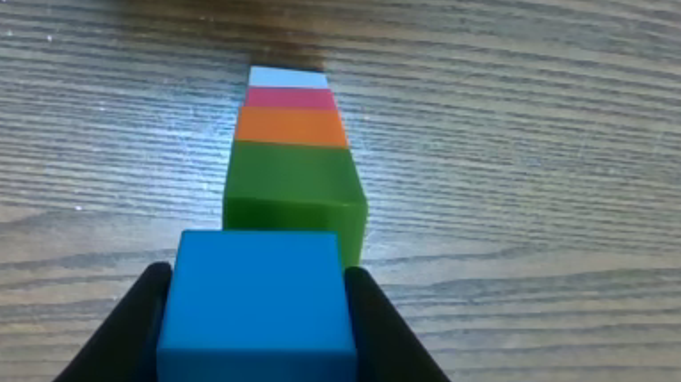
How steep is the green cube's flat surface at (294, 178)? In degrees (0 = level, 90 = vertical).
85 degrees.
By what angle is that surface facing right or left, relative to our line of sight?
Right by 6 degrees.
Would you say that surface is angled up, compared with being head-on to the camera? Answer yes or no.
Yes.
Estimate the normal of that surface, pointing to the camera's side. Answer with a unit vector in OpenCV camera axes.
[0.08, -0.87, -0.49]
